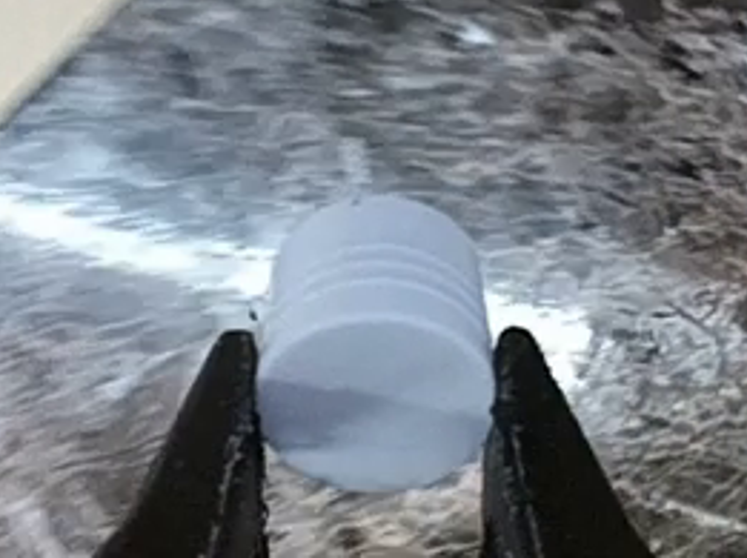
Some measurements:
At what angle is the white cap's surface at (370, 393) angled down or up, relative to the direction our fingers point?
up by 20 degrees
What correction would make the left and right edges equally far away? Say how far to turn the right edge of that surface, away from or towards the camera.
turn it away from the camera by 2 degrees
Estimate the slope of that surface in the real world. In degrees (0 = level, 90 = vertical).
5 degrees
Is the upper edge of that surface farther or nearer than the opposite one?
nearer
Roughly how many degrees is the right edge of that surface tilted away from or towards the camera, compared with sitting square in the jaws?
towards the camera by 2 degrees
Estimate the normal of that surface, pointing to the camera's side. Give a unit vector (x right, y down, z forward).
x=-0.03, y=0.49, z=-0.87
